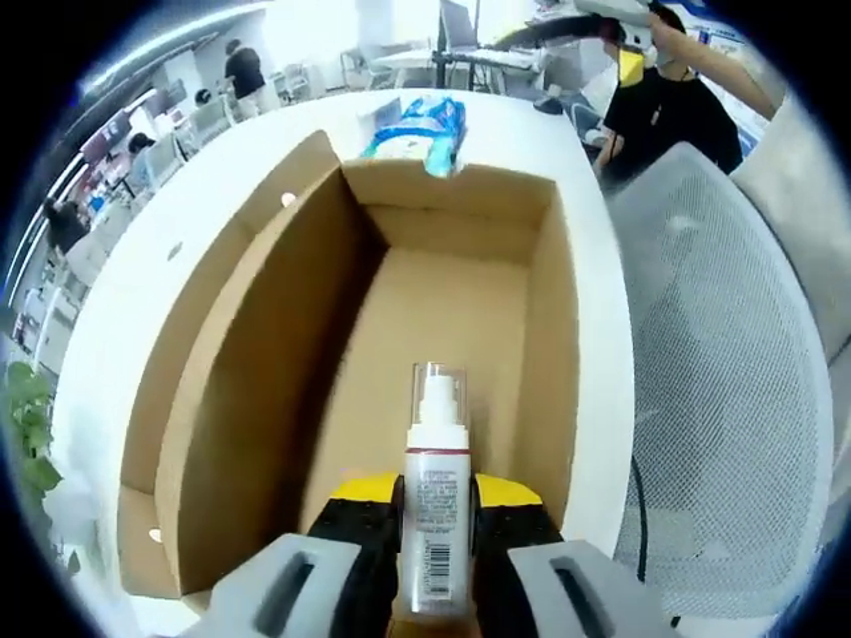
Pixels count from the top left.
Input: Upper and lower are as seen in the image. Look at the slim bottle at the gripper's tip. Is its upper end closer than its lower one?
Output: No
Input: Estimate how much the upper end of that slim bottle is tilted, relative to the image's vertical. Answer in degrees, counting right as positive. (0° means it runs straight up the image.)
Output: 1
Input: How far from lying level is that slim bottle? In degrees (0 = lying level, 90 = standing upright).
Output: 17°
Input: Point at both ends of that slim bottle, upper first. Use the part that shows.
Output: 439,363 and 435,620
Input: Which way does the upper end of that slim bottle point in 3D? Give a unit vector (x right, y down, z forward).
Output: [0.05, -0.67, 0.74]
